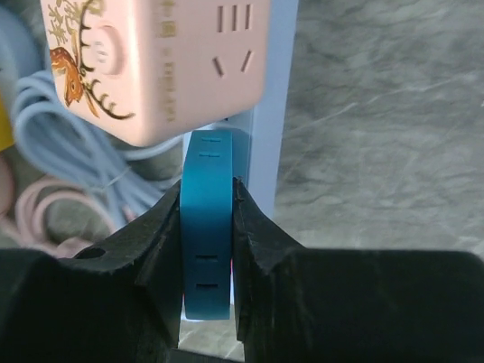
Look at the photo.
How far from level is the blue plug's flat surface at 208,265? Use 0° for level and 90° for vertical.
11 degrees
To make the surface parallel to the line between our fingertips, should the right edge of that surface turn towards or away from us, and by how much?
Turn it towards us by 1 degree
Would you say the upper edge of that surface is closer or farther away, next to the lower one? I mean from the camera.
Closer
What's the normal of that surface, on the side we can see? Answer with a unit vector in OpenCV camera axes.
[0.06, 0.32, -0.95]
